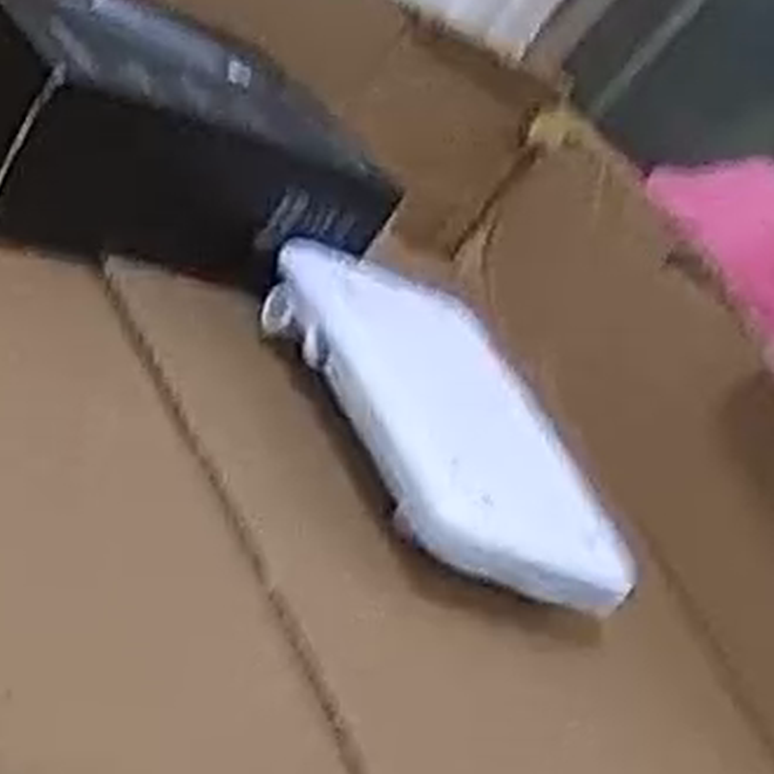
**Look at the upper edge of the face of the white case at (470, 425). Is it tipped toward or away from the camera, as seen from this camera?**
Away

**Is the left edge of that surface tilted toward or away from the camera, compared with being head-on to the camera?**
Toward

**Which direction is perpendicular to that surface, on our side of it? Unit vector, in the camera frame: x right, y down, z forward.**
x=0.56, y=-0.72, z=-0.42

